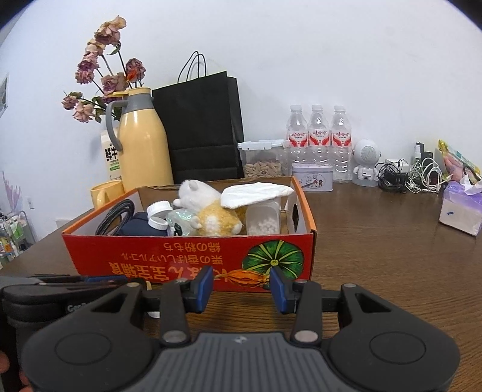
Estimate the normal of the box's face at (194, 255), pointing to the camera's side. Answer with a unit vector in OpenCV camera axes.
(-0.12, 0.35, -0.93)
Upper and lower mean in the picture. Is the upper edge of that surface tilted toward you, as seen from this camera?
Yes
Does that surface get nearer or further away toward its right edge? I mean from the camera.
Nearer
